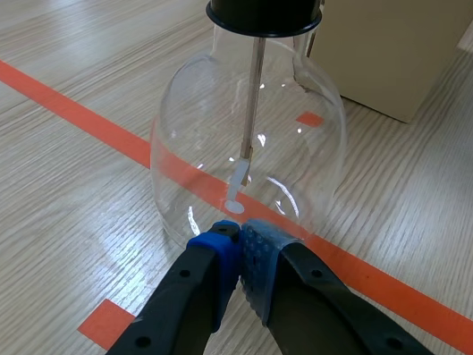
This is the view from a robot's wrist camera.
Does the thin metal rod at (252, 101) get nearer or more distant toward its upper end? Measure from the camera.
Nearer
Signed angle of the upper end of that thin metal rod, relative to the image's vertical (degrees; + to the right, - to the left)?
7
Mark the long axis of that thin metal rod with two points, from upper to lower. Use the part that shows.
(260, 37) and (245, 158)
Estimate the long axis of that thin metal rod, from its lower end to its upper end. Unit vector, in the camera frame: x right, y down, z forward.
[0.10, -0.88, -0.47]
